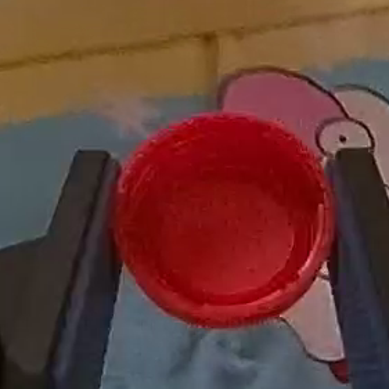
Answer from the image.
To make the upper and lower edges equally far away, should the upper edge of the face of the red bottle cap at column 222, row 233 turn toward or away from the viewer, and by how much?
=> Turn it 10° toward the viewer.
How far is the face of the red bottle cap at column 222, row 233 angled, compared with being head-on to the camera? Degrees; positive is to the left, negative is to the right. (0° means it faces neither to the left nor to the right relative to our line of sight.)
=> 1
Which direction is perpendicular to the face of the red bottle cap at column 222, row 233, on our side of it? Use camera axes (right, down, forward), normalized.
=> [-0.04, -0.21, -0.98]
